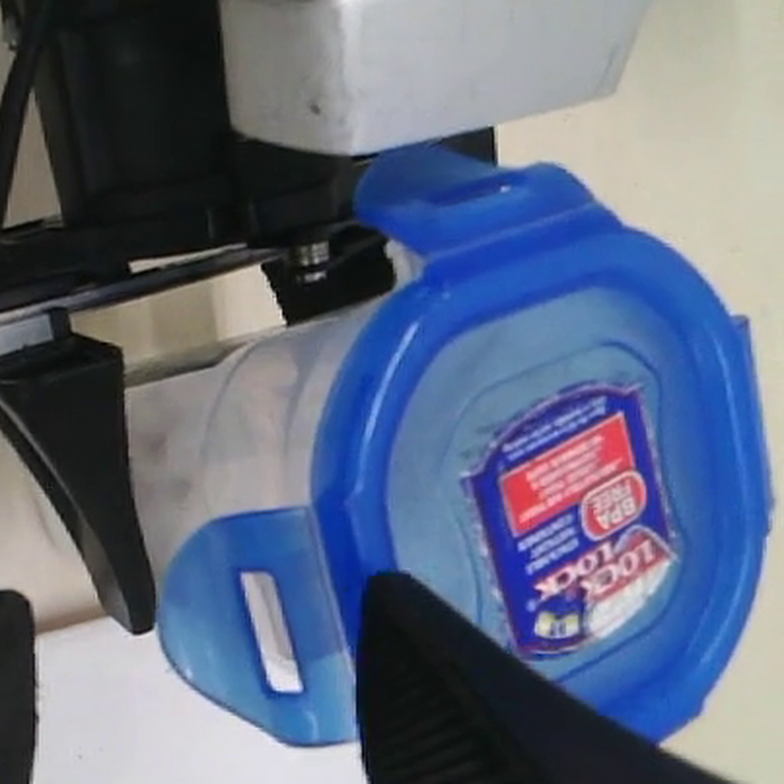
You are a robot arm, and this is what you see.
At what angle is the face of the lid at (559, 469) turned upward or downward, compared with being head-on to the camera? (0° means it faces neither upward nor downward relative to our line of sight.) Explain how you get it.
Normal (right, down, forward): (0.66, -0.07, -0.75)
Result: 0 degrees
